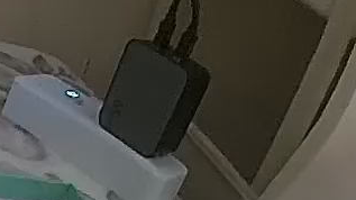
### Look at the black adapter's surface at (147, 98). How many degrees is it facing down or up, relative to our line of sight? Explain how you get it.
Normal (right, down, forward): [-0.35, 0.10, -0.93]
Result: down by 7°

